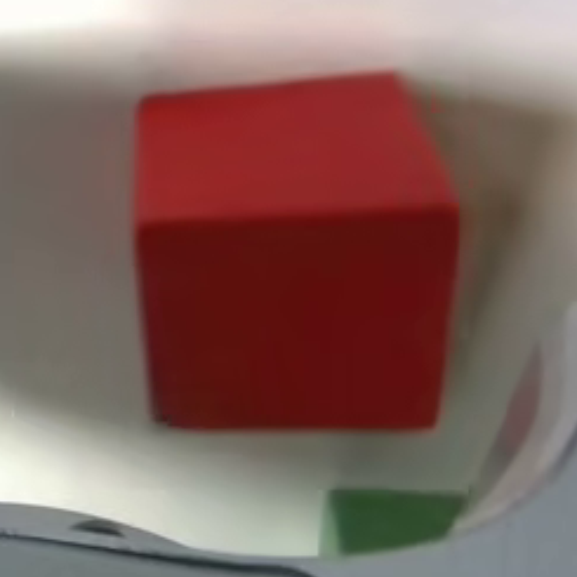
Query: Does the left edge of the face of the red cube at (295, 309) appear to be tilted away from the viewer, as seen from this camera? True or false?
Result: false
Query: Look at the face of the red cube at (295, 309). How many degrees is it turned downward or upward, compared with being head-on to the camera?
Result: 36 deg down
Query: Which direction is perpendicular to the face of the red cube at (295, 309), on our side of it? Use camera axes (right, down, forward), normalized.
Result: (0.11, 0.56, -0.82)
